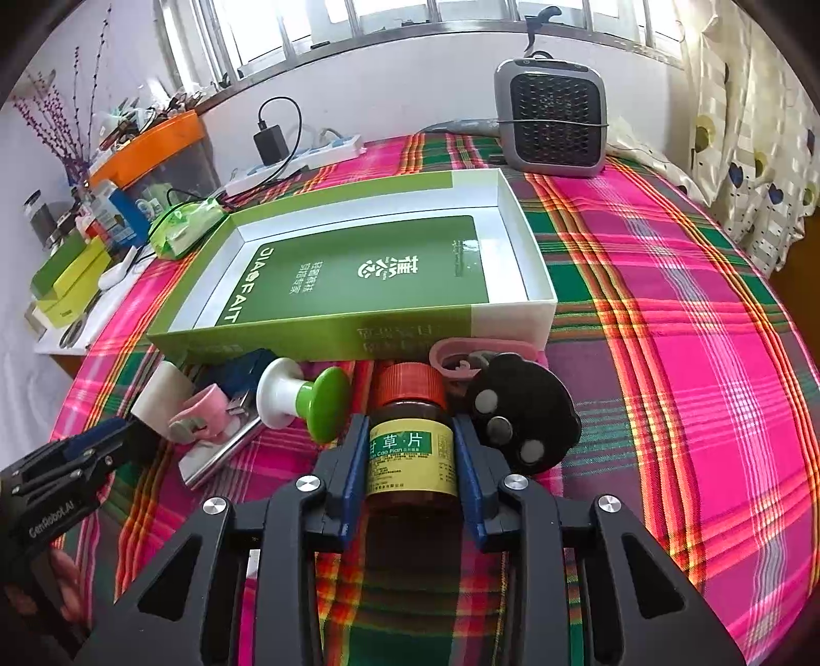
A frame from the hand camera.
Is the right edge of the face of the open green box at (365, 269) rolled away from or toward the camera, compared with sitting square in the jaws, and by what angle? 9 deg toward the camera
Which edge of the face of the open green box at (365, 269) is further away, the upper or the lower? the upper edge
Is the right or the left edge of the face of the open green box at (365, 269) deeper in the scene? the left edge
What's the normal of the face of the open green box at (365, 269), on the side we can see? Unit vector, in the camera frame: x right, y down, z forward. x=-0.14, y=-0.62, z=-0.77
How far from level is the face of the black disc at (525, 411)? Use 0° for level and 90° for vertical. 41 deg
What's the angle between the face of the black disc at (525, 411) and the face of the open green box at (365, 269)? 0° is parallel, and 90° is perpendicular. 39 deg
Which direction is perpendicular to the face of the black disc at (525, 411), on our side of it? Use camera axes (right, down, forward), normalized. x=-0.44, y=-0.04, z=-0.90
